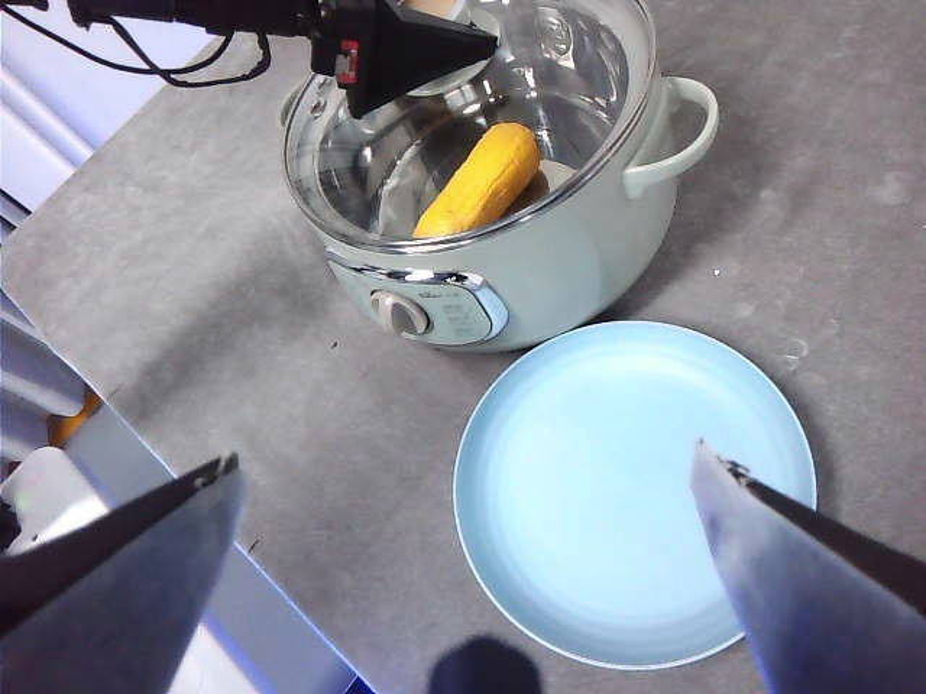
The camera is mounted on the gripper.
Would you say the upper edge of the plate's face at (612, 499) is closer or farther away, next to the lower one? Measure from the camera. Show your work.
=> Normal (right, down, forward): [-0.34, -0.48, -0.81]
Result: farther away
